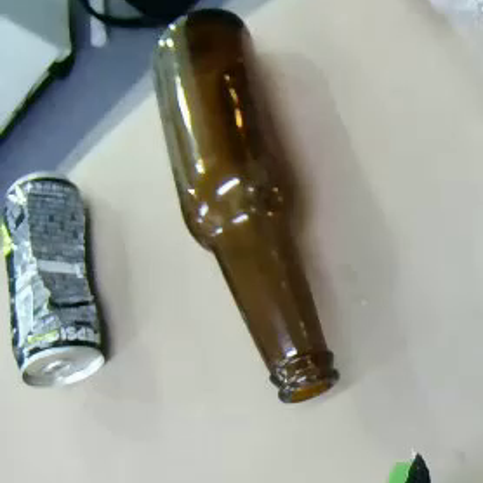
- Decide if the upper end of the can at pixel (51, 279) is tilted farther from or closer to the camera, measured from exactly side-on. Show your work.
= Ends: upper (49, 172); lower (62, 385)
Axis, lower to upper (right, down, forward): (-0.19, -0.87, 0.46)
Result: Farther
